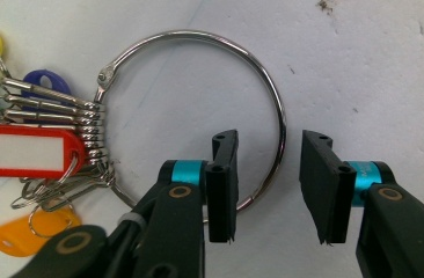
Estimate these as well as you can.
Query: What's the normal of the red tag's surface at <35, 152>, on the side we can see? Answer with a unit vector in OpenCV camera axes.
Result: [0.00, 0.19, -0.98]
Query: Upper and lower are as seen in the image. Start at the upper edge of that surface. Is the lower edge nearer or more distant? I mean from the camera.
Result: More distant
